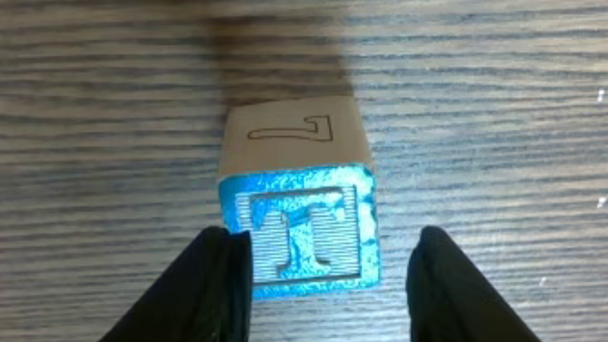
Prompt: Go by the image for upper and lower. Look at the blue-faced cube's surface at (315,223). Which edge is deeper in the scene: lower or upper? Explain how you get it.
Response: Normal (right, down, forward): x=0.11, y=0.27, z=-0.96
Result: Lower

